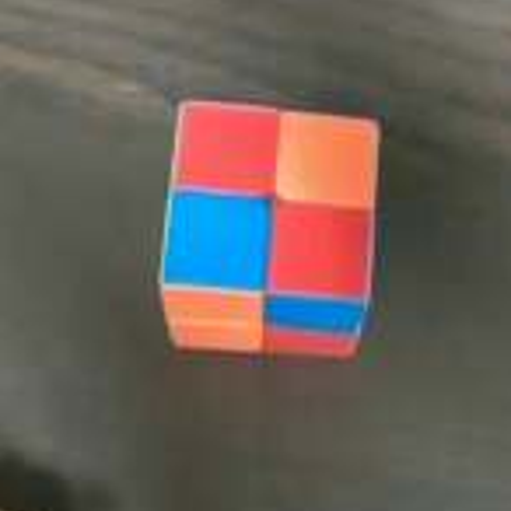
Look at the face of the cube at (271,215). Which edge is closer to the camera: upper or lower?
lower
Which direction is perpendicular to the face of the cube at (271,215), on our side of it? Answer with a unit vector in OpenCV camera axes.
x=0.00, y=-0.34, z=-0.94
